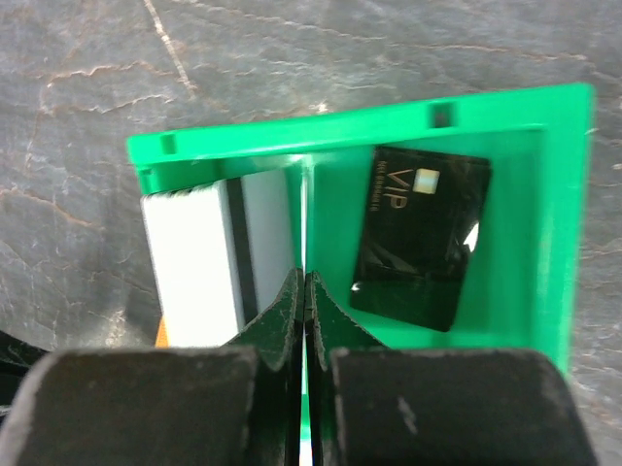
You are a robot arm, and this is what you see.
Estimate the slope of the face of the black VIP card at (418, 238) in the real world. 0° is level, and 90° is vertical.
2 degrees

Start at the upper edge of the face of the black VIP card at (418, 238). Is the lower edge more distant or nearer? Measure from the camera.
more distant

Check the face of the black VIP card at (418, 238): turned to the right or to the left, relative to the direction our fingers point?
to the left

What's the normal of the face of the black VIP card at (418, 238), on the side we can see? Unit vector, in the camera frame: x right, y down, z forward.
[-0.31, 0.27, -0.91]

